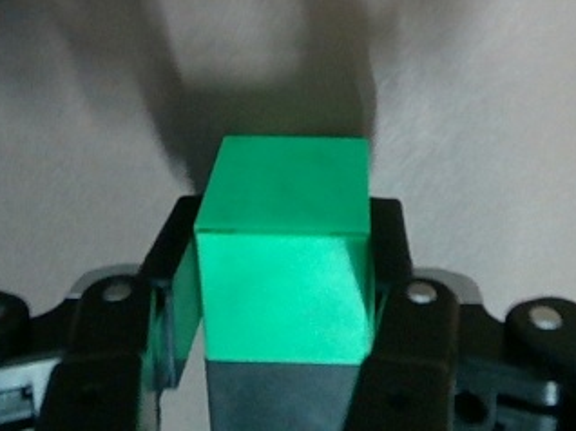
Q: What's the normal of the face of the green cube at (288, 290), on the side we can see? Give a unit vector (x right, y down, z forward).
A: (-0.10, 0.54, -0.84)
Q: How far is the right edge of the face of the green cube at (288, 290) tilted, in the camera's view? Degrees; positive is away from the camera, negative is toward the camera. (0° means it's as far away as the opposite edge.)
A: -7
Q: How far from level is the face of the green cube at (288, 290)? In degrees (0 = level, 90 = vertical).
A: 11 degrees
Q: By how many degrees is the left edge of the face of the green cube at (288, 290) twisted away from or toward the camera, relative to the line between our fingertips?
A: away by 3 degrees
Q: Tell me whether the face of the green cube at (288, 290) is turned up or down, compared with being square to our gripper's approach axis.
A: down
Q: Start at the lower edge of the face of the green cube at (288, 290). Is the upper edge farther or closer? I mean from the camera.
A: closer
